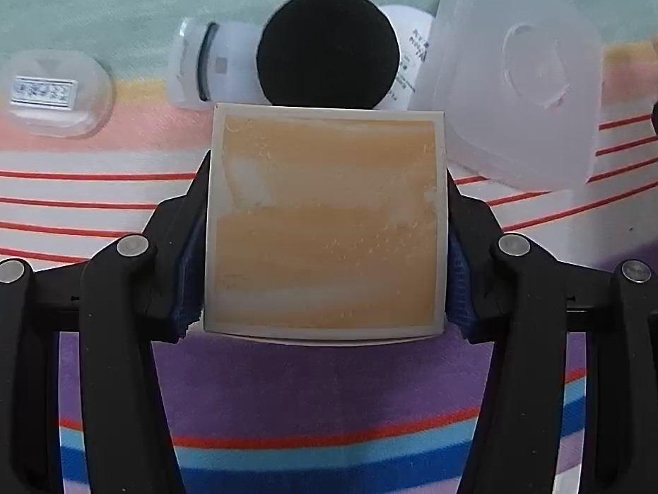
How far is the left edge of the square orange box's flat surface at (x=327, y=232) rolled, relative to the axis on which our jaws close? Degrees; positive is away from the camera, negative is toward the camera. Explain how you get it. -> Normal (right, down, forward): x=0.07, y=0.04, z=-1.00
Line between the fingertips: x=1.00, y=0.00, z=0.04
Result: -2
